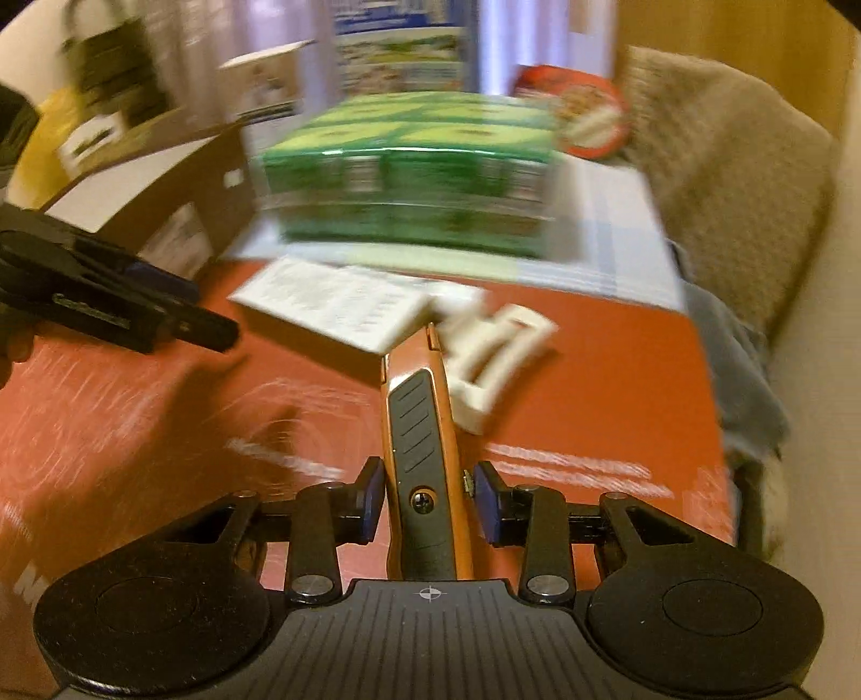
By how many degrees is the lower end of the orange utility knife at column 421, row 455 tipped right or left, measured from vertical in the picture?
7 degrees right
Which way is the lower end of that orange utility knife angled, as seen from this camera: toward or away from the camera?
toward
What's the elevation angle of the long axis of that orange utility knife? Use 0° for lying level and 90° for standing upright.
5 degrees
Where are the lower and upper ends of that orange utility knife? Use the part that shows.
column 437, row 582 and column 406, row 326
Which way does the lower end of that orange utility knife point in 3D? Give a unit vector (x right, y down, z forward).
(0.12, 0.78, -0.61)
